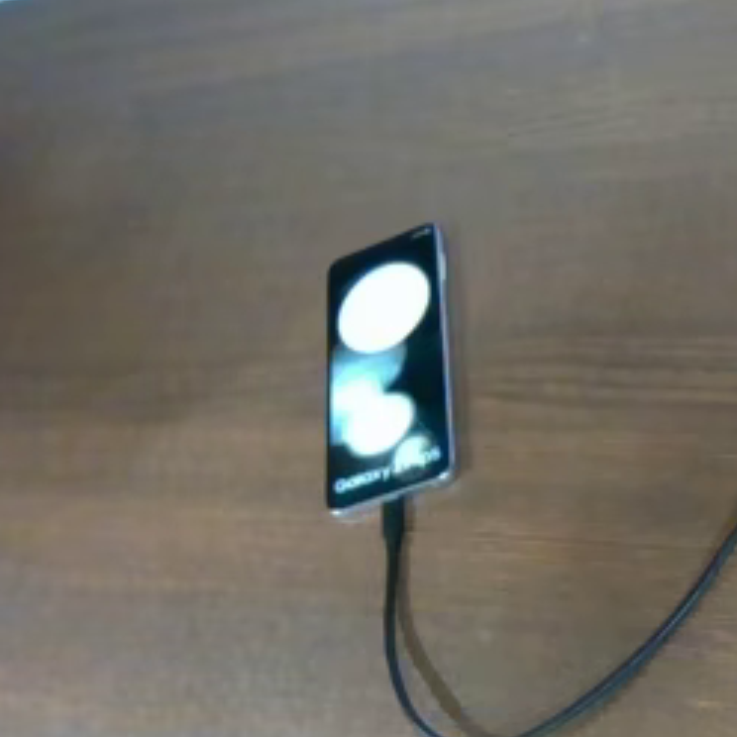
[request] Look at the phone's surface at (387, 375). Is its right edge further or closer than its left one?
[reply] Closer
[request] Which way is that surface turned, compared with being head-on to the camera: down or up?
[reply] Up
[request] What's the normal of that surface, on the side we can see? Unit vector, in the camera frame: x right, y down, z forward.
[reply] (-0.57, -0.51, -0.65)
